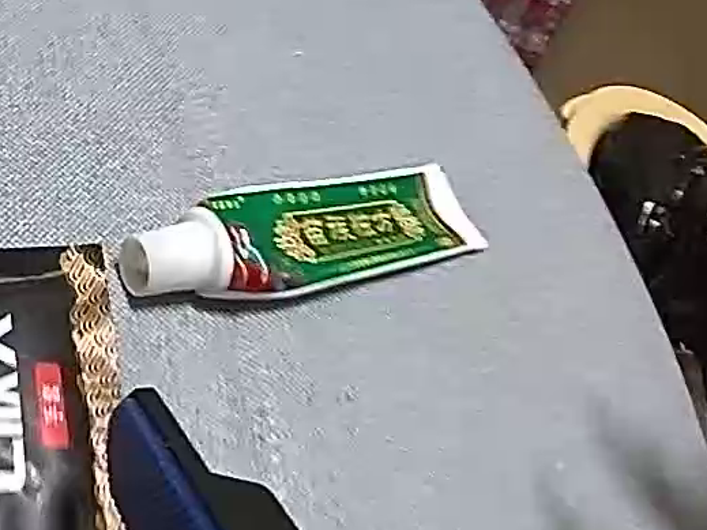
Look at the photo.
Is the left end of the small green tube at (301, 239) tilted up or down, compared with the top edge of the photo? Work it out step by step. Ends: left (118, 270); right (480, 205)
Result: down
